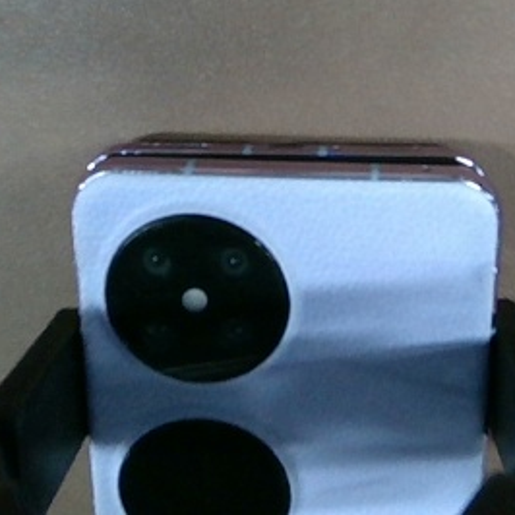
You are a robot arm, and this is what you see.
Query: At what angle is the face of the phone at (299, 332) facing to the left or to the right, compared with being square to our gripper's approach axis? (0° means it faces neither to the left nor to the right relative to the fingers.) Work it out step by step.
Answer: Normal (right, down, forward): (-0.13, 0.44, -0.89)
Fingers: (0.09, -0.37, 0.92)
Result: Left by 2°
